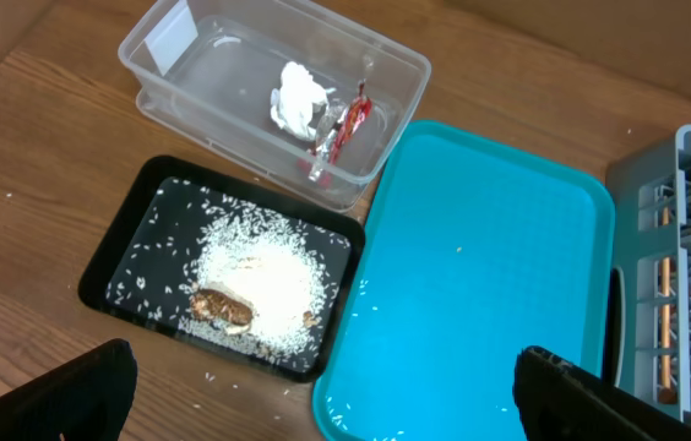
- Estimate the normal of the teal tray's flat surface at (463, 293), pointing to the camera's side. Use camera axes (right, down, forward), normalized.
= [0.14, -0.33, -0.93]
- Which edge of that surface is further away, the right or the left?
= Right
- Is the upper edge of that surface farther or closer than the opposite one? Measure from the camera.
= Farther
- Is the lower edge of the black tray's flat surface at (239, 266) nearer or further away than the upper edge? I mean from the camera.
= Nearer
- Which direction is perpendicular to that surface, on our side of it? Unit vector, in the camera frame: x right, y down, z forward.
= [0.14, -0.33, -0.94]
